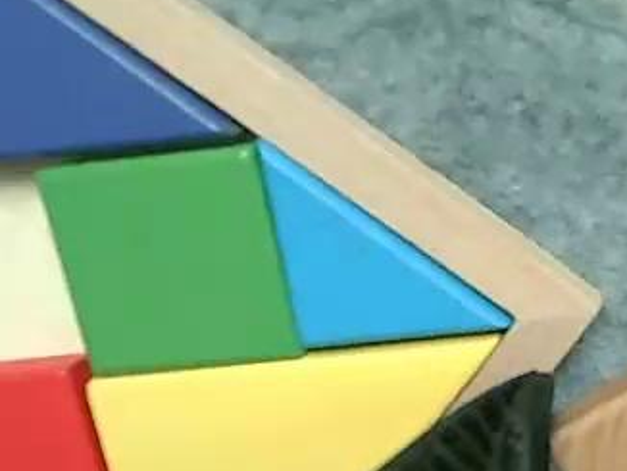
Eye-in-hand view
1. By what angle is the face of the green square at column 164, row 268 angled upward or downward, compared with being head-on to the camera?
16° downward.
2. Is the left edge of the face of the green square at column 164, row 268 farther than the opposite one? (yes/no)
Yes.
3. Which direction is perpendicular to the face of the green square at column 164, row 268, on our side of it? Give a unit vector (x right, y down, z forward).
(-0.36, 0.22, -0.91)
